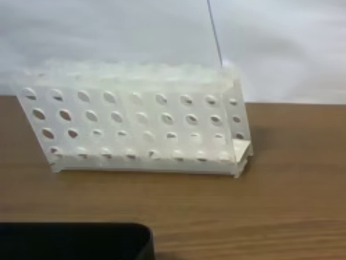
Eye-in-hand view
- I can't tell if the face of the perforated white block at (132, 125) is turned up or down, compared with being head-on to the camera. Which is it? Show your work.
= Normal (right, down, forward): x=-0.39, y=0.43, z=-0.81
Result: down
